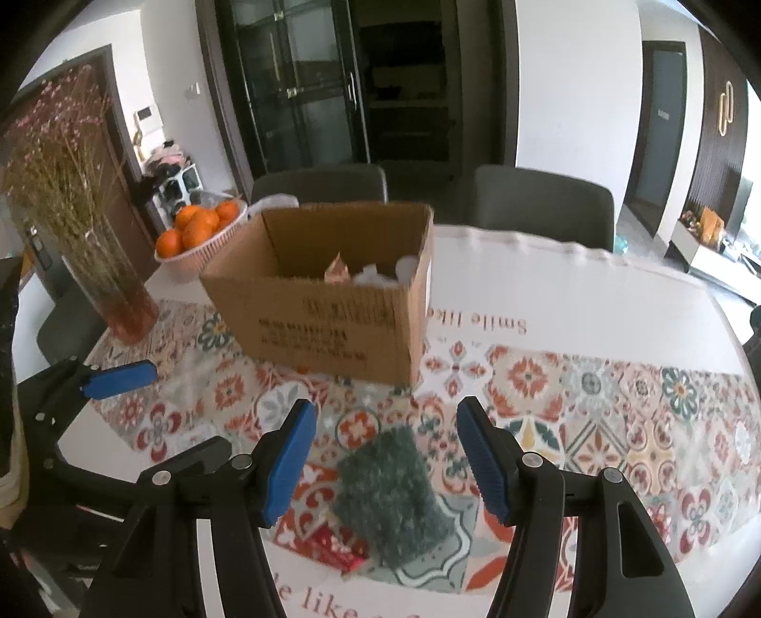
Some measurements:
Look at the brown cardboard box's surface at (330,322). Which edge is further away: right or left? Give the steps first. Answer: Normal (right, down, forward): [-0.26, 0.69, -0.68]
Result: The left edge
